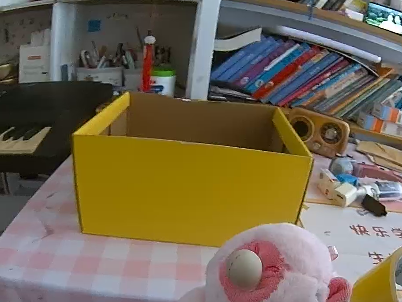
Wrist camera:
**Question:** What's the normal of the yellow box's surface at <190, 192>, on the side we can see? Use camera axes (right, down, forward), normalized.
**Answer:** [-0.04, 0.36, -0.93]

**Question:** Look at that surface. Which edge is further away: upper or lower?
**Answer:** Lower

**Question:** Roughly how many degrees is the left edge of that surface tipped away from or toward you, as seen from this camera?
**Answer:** Away by 4 degrees

